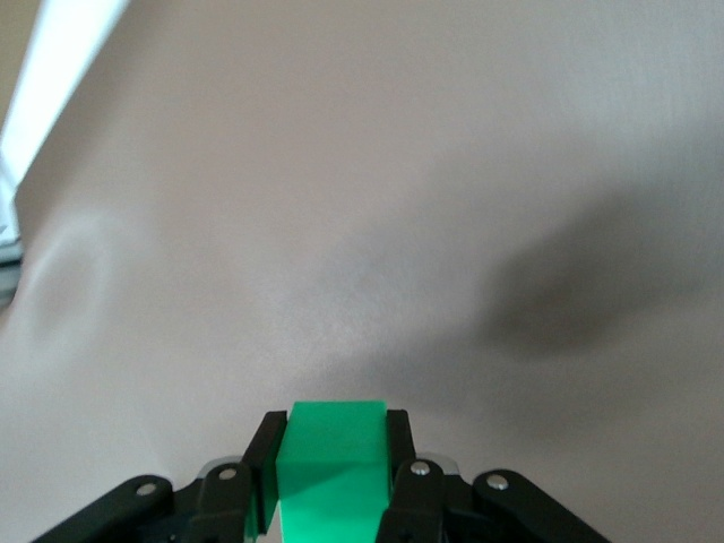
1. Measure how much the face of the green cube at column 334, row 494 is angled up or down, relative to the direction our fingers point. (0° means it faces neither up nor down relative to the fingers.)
down by 4 degrees
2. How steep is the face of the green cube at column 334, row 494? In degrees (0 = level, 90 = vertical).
26 degrees
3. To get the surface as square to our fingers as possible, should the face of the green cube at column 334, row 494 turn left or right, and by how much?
turn it right by 4 degrees
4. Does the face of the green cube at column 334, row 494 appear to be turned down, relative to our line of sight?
yes
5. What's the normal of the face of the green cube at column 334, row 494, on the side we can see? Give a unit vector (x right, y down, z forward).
x=-0.06, y=0.18, z=-0.98
